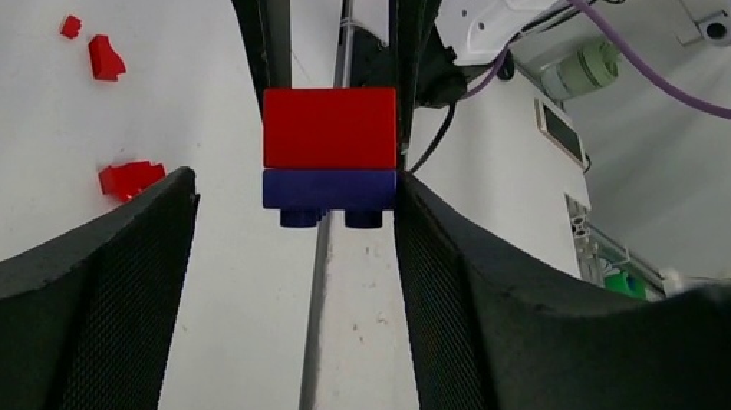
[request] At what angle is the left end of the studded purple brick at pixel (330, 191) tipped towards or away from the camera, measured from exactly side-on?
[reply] away by 3°
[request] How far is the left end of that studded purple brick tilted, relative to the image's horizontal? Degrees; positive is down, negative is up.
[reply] 1
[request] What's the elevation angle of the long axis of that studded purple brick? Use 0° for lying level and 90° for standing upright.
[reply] 46°
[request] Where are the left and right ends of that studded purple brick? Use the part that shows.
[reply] (263, 191) and (397, 190)
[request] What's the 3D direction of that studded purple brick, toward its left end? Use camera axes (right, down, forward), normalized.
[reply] (-1.00, 0.01, -0.01)
